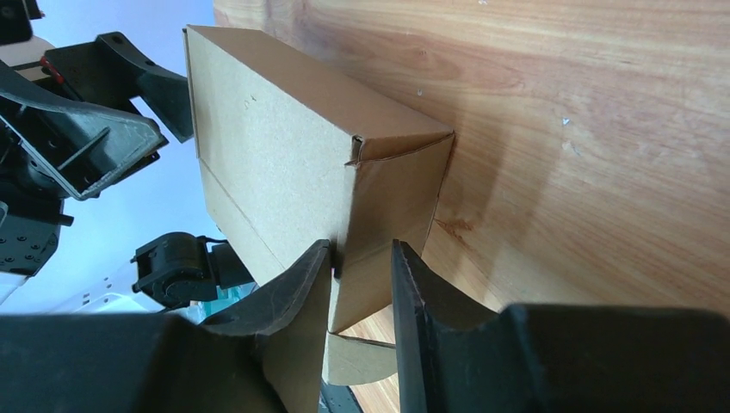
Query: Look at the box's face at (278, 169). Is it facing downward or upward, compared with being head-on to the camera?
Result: Down.
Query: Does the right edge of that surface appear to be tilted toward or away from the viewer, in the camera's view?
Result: Toward.
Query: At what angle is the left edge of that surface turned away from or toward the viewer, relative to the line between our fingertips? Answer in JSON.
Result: {"direction": "away", "degrees": 50}
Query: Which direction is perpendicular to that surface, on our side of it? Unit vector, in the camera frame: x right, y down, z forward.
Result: [-0.77, 0.24, -0.59]
